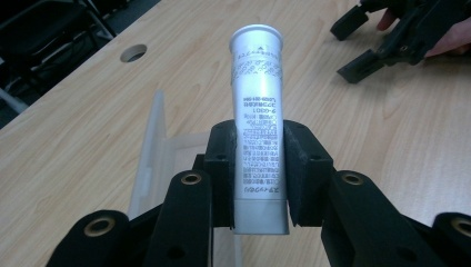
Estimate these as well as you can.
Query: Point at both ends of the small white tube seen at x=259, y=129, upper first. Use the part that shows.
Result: x=255, y=24 and x=264, y=234
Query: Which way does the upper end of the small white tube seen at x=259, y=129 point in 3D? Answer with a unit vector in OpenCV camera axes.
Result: [-0.01, -0.96, 0.27]
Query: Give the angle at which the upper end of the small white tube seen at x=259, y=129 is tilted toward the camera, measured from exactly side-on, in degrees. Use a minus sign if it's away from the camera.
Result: -20
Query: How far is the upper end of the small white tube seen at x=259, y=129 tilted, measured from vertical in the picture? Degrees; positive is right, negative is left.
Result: -2
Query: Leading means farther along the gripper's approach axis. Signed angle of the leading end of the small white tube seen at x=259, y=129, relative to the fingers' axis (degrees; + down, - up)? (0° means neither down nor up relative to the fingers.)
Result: -56
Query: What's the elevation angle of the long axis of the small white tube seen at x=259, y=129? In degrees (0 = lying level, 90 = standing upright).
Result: 19 degrees.
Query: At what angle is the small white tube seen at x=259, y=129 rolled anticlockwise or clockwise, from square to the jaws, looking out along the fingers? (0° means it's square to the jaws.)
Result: Anticlockwise by 1 degree.
